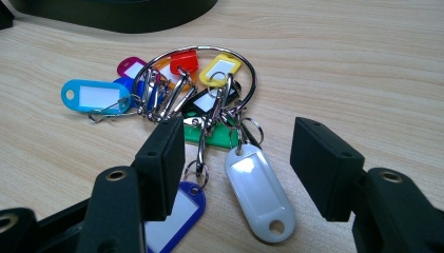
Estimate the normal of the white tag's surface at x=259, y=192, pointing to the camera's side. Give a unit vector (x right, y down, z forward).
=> (-0.07, -0.38, -0.92)
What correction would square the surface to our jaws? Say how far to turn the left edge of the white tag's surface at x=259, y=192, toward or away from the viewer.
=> turn it 5° toward the viewer
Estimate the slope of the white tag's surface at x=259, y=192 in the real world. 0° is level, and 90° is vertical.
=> 15°
